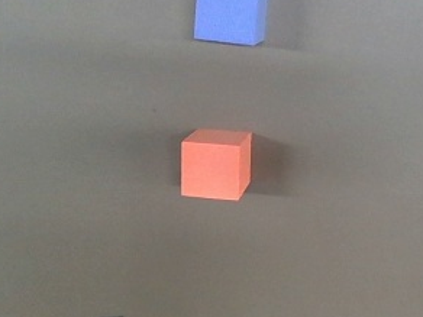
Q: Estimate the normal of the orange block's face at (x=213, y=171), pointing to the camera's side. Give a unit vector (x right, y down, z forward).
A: x=-0.28, y=0.28, z=-0.92
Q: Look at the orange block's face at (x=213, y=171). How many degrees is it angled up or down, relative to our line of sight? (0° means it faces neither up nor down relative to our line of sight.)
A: down by 18°
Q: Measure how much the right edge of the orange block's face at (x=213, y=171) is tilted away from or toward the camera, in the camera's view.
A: toward the camera by 17°
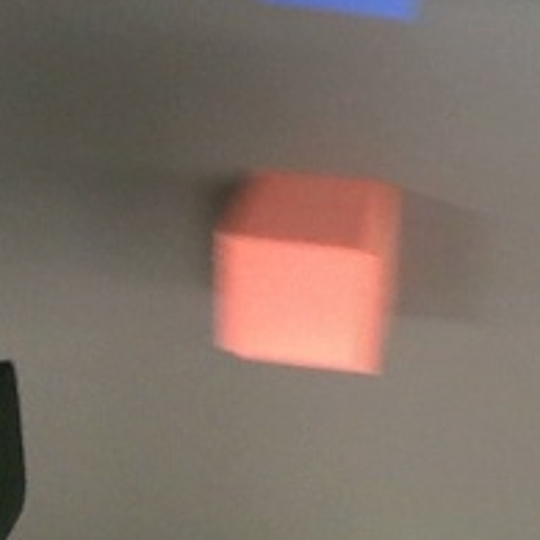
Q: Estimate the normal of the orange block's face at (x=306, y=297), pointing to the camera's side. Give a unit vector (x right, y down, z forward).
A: x=-0.27, y=0.52, z=-0.81
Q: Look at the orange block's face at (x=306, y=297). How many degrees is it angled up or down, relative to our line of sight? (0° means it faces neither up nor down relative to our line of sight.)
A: down by 34°
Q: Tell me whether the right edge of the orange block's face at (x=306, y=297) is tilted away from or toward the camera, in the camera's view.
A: toward the camera
